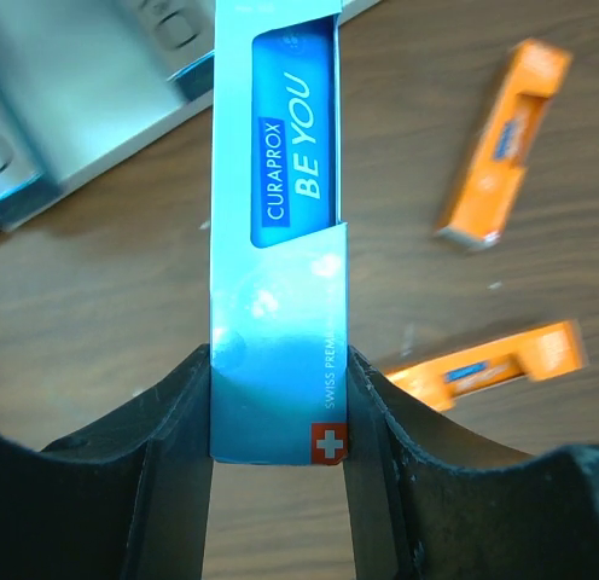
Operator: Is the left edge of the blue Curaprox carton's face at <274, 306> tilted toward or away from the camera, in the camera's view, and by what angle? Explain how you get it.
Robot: Normal (right, down, forward): (0.06, -0.13, -0.99)
Result: 0°.
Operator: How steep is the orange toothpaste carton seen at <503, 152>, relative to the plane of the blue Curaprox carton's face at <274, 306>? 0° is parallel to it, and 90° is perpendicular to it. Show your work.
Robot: Ends: upper <546, 42>; lower <465, 247>
Axis, lower to upper (right, down, forward): (0.38, -0.92, 0.07)
Other normal: (0.06, -0.13, -0.99)
Result: 4°.
